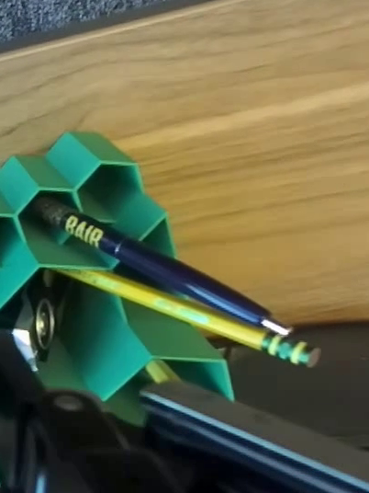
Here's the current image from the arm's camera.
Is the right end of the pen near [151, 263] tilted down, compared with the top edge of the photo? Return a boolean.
true

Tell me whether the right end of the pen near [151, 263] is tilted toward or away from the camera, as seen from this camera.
toward

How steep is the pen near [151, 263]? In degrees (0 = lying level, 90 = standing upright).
47 degrees

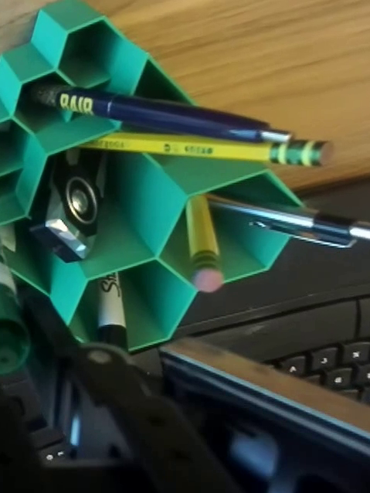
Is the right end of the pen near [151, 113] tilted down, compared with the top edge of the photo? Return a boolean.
true

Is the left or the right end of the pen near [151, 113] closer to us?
right

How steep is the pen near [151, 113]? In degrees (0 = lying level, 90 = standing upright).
58 degrees

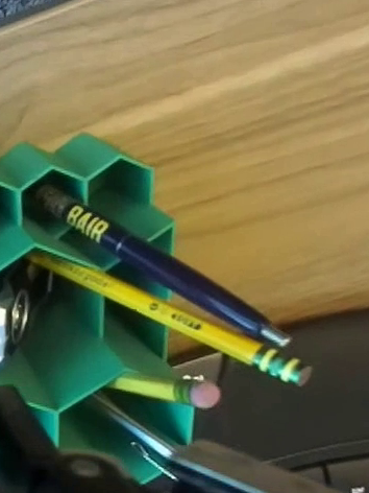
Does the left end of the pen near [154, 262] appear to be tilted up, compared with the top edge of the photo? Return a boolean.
true

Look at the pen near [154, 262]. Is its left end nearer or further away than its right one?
further away

